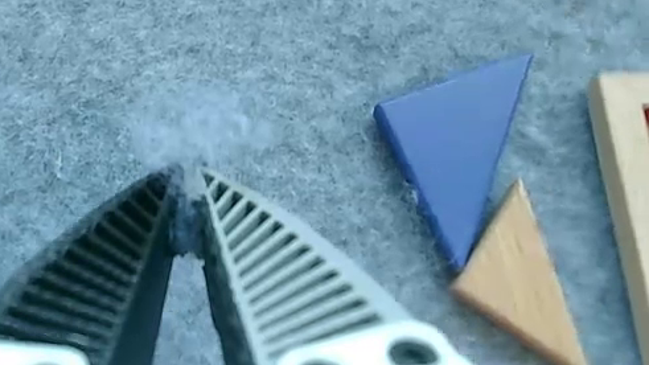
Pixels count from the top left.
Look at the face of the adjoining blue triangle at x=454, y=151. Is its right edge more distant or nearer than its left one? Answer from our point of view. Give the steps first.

Normal (right, down, forward): [0.12, -0.25, -0.96]
Result: more distant

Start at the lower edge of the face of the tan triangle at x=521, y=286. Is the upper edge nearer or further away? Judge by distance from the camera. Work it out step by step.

Normal (right, down, forward): [0.07, -0.27, -0.96]
Result: further away

